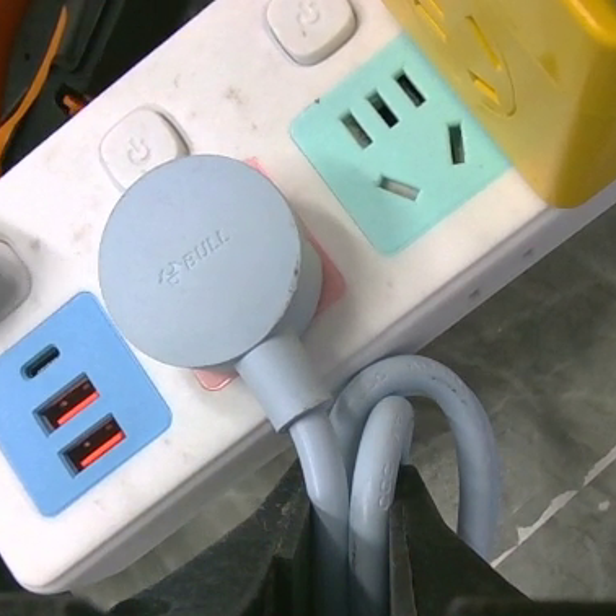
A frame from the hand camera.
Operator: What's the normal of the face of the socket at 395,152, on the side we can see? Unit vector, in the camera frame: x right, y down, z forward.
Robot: x=-0.27, y=-0.16, z=-0.95
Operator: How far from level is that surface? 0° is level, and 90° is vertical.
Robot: 18 degrees
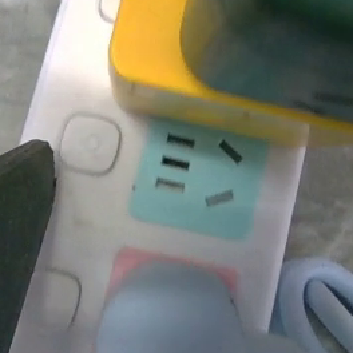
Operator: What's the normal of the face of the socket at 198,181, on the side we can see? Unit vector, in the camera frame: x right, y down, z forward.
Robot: x=0.07, y=0.05, z=-1.00
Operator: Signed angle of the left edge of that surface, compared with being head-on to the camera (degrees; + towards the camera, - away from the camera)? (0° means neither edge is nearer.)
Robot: 6
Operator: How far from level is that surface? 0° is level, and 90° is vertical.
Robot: 8 degrees
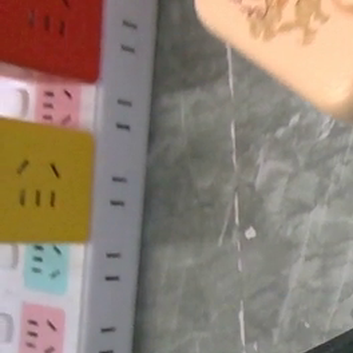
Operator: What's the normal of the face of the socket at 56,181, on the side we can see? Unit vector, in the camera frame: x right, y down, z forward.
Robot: x=0.63, y=0.04, z=-0.77
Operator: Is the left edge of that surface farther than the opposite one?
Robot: no
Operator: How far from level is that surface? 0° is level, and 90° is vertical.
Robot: 89 degrees
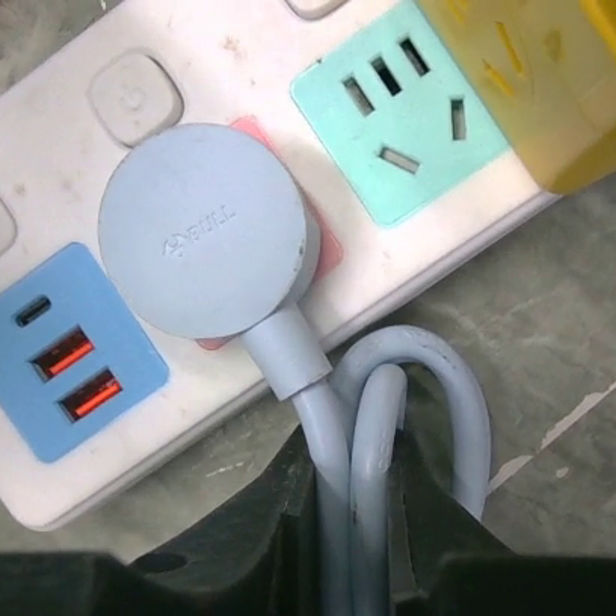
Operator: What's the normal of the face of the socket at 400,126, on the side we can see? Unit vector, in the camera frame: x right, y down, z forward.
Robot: x=-0.15, y=0.02, z=-0.99
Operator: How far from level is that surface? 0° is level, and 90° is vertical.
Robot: 2 degrees
